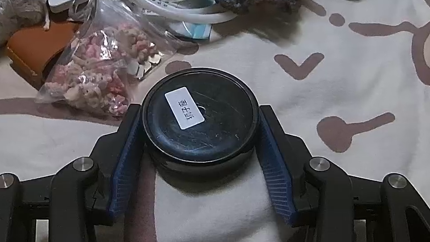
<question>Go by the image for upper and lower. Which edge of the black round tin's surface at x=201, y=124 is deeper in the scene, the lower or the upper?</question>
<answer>Upper.</answer>
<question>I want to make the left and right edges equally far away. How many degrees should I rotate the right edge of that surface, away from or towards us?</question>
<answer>Turn it away from us by 2 degrees.</answer>
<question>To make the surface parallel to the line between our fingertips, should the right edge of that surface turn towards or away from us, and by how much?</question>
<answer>Turn it away from us by 2 degrees.</answer>
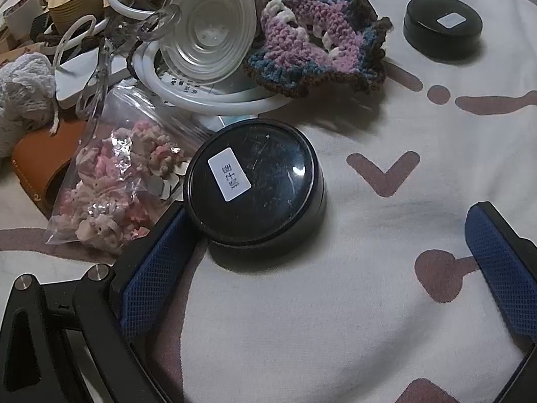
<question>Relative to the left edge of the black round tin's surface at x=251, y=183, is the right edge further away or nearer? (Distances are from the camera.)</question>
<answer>Nearer.</answer>
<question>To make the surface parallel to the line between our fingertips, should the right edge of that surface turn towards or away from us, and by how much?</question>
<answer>Turn it away from us by 8 degrees.</answer>
